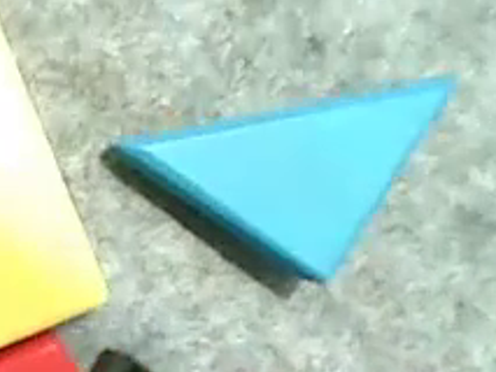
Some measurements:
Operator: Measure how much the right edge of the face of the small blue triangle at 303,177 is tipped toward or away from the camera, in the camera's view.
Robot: 23° away
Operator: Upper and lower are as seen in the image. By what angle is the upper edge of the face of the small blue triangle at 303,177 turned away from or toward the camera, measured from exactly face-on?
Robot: 1° away
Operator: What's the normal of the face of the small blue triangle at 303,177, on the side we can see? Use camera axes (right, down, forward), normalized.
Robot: (0.35, -0.01, -0.94)
